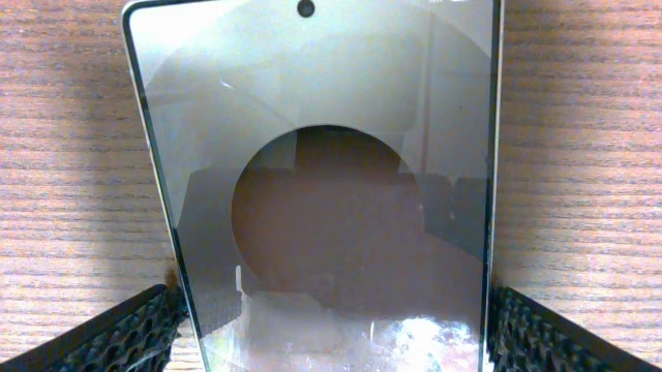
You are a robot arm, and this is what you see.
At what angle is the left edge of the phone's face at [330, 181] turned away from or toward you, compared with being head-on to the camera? 1 degree away
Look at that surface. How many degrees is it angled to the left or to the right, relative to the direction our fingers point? 1 degree left
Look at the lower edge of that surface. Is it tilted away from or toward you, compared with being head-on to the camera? Away
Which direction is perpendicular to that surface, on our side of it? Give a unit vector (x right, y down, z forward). [-0.02, 0.29, -0.96]
